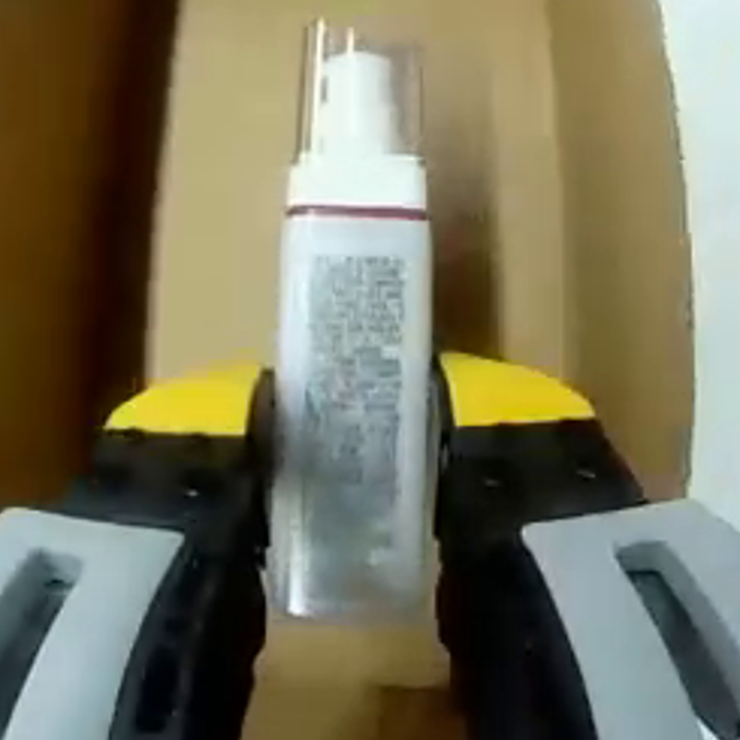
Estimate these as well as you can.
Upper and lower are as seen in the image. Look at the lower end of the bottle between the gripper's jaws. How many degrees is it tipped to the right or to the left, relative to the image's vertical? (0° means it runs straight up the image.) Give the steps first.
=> Ends: lower (x=343, y=617); upper (x=367, y=23)
Result: to the left by 2°
